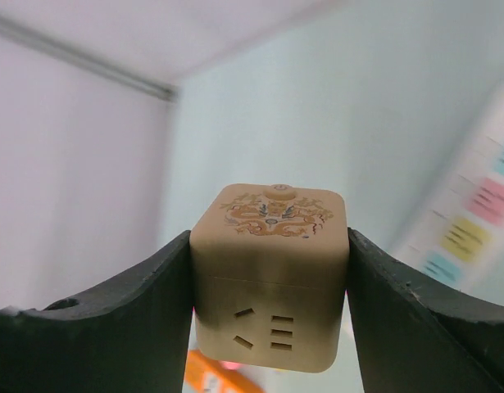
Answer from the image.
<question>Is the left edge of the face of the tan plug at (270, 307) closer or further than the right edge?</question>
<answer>further</answer>
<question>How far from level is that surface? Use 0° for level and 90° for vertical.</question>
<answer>45°</answer>
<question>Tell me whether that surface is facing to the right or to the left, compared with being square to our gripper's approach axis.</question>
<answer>left</answer>
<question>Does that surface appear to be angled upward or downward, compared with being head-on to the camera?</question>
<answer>down</answer>
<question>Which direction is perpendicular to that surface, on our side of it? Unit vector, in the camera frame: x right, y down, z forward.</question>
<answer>[-0.20, 0.38, -0.90]</answer>
